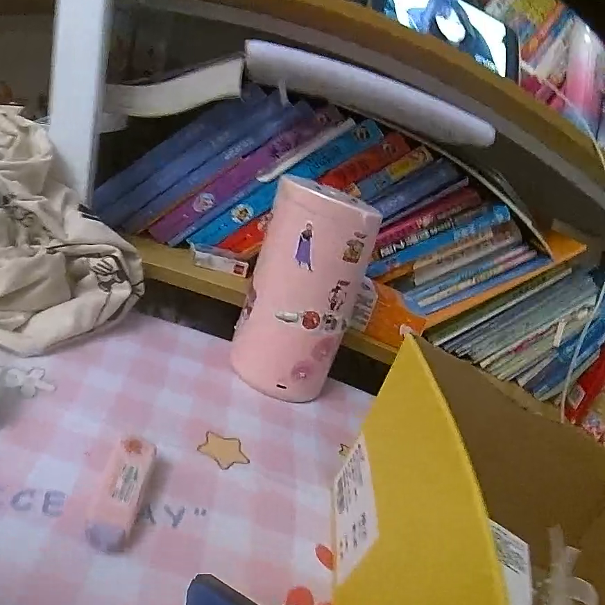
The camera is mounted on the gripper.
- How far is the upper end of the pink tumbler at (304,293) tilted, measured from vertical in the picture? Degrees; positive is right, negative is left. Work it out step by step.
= Ends: upper (332,188); lower (270,397)
Result: 16
